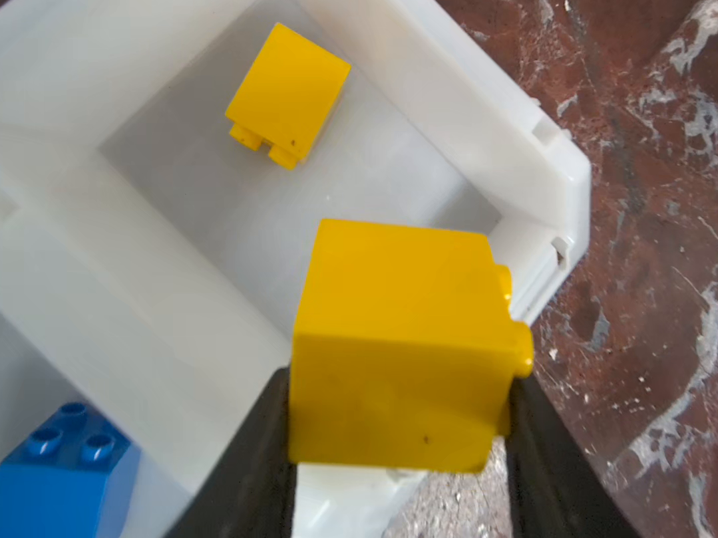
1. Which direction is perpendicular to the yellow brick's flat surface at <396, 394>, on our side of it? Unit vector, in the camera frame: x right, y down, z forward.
(-0.03, 0.57, -0.82)
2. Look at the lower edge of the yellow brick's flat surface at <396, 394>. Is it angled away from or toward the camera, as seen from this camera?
away from the camera
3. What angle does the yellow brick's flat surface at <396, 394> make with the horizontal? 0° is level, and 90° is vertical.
28 deg
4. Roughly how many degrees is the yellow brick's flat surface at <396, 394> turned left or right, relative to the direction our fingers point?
3 deg right
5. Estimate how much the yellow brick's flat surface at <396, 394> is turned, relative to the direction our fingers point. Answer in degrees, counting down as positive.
-7
